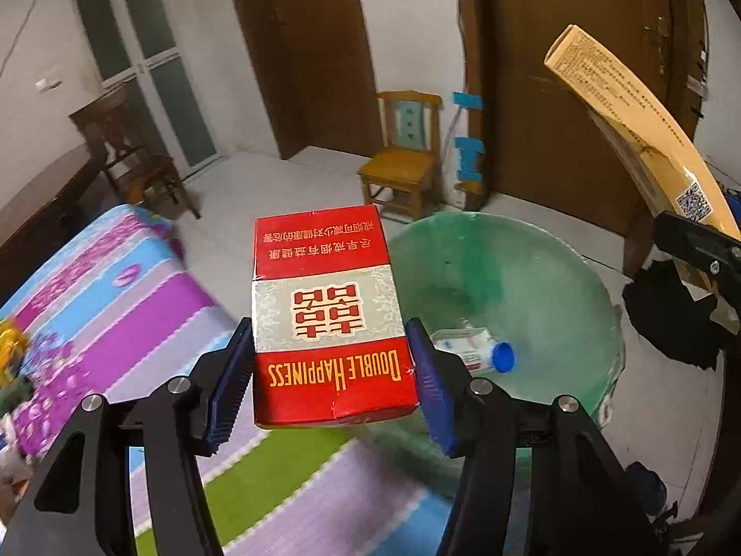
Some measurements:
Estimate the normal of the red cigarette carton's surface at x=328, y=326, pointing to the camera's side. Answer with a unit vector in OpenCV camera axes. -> (0.05, -0.47, -0.88)
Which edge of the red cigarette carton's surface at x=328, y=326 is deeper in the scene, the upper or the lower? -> the upper edge
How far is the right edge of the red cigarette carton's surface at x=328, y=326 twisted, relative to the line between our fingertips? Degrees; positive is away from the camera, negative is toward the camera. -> -4
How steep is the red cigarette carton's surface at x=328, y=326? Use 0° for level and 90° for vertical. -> 16°
